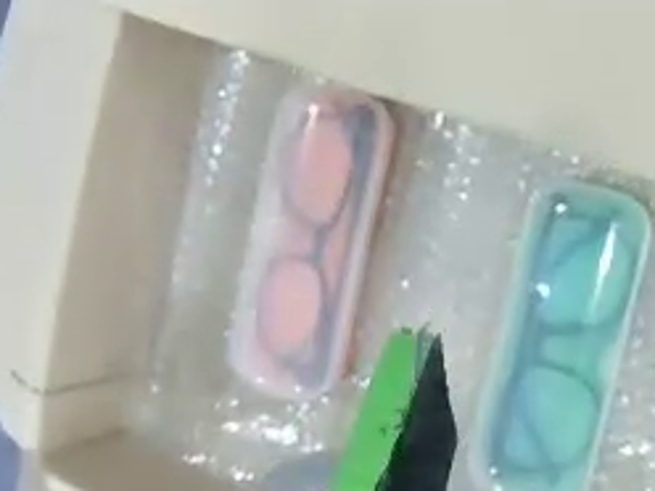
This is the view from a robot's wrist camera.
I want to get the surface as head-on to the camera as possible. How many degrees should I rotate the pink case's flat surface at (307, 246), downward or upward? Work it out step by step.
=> Normal (right, down, forward): (-0.42, 0.05, -0.90)
Result: turn it up by 3 deg
